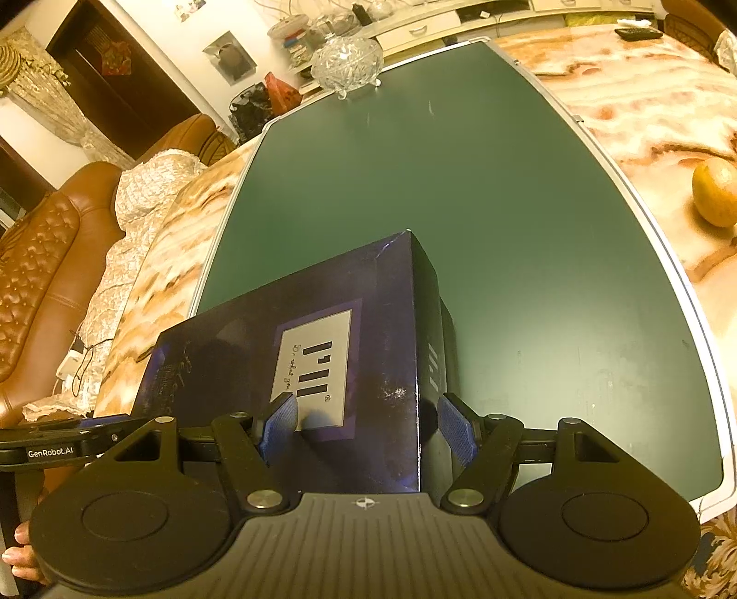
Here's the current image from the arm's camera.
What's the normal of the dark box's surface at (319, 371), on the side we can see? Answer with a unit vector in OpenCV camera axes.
(-0.45, -0.56, -0.70)
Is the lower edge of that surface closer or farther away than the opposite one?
closer
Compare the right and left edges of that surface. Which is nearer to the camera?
the right edge
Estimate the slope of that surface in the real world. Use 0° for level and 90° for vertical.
4°
